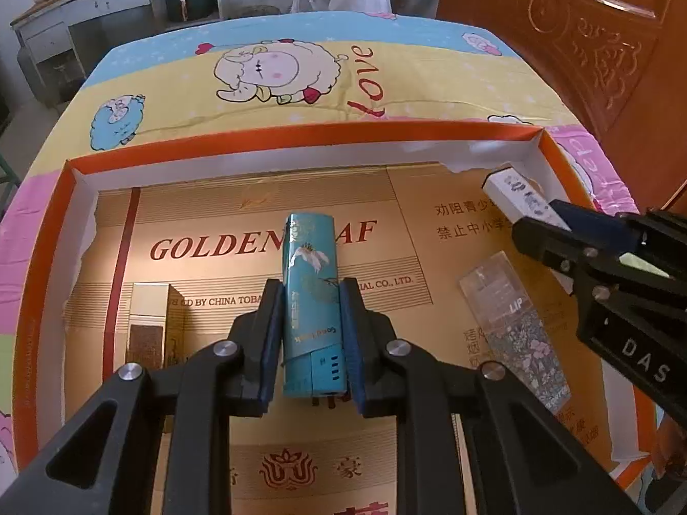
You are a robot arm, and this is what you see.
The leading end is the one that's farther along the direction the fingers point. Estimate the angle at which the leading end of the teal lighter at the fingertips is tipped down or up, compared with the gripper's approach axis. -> up by 34°
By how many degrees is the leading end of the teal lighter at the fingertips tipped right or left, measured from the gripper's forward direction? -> left by 1°
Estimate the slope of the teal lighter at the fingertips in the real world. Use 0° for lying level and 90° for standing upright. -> 5°
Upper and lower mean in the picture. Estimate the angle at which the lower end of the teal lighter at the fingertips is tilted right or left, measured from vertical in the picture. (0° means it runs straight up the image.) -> right by 2°
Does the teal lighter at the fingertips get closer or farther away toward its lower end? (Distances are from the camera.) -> closer
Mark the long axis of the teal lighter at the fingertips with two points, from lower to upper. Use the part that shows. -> 314,396 and 309,212
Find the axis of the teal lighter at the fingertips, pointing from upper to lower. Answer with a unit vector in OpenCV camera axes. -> x=0.08, y=0.85, z=-0.52
